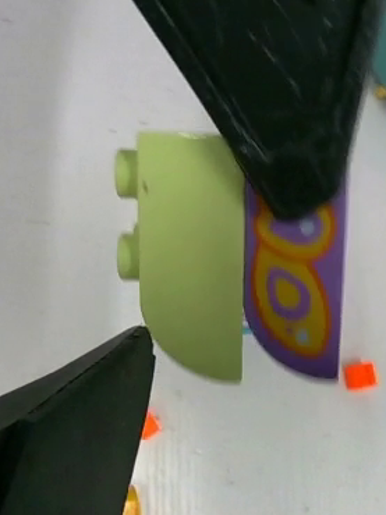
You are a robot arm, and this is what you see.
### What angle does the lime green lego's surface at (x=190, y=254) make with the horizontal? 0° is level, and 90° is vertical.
36°

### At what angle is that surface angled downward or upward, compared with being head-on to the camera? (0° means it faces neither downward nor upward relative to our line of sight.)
down by 11°

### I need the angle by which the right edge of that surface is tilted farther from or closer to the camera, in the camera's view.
closer by 6°

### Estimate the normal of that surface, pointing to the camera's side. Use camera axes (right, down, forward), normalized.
x=-0.10, y=0.20, z=-0.98

